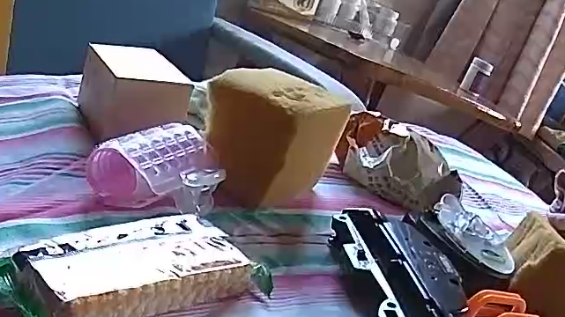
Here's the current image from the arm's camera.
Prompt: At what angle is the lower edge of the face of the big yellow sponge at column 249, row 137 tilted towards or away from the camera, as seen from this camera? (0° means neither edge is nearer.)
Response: away by 10 degrees

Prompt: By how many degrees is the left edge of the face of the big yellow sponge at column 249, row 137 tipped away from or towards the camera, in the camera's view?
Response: away by 34 degrees

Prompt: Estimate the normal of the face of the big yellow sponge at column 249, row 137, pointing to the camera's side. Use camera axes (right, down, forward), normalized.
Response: [-0.51, 0.16, -0.84]

